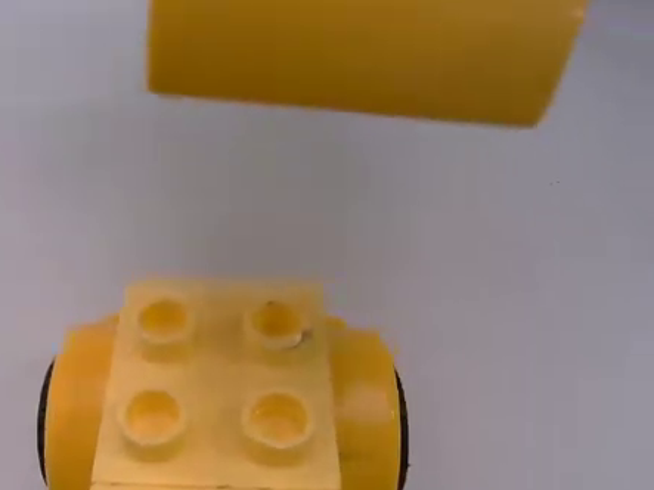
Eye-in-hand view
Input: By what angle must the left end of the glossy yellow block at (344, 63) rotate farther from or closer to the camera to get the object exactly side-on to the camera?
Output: Turn it farther from the camera by 2°.
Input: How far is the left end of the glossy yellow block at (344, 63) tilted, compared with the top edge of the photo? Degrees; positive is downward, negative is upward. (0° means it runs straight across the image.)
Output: -2
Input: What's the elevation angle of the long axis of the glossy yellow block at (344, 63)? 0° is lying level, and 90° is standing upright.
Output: 1°.
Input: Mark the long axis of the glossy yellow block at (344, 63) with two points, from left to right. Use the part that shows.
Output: (149, 57) and (566, 71)
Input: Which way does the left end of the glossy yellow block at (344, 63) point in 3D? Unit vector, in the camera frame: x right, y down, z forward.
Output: [-0.99, -0.10, -0.04]
